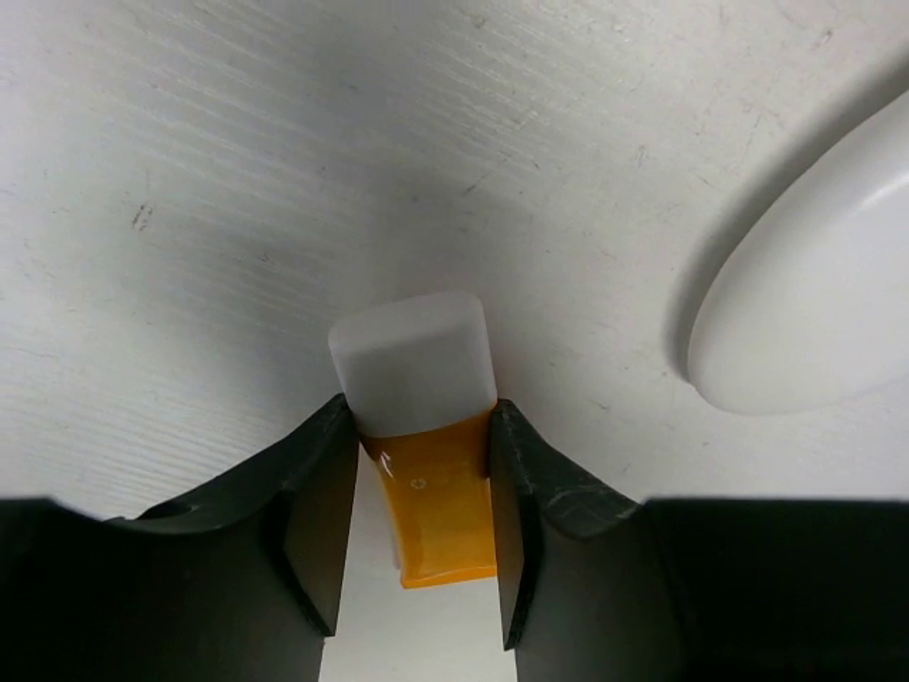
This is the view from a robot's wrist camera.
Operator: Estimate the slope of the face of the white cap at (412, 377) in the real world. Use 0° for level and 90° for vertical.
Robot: 10 degrees
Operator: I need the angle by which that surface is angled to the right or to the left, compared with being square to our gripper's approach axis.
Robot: Right by 6 degrees
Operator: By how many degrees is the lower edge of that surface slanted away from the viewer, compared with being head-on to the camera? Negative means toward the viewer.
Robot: 30
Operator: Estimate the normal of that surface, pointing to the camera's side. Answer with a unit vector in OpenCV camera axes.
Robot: x=0.11, y=0.44, z=-0.89
